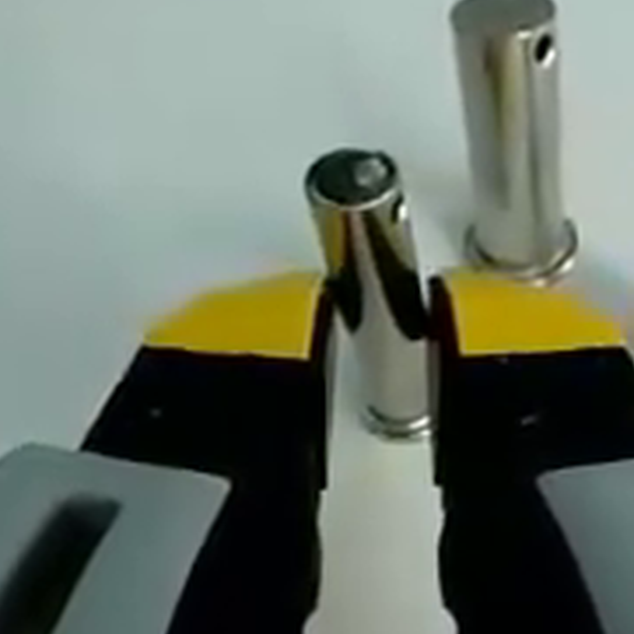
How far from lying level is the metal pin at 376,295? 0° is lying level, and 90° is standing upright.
83 deg

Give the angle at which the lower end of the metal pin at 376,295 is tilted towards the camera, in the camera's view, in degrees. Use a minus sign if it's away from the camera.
-44

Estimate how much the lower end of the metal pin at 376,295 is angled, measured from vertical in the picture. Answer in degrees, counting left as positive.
-14

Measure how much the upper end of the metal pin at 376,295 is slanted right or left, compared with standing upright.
0 deg

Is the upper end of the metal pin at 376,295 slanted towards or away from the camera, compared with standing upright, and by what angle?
away by 7 deg

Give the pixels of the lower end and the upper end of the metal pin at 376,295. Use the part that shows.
413,439 and 341,150

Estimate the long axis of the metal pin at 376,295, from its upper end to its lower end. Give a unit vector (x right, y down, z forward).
(0.21, 0.70, 0.68)

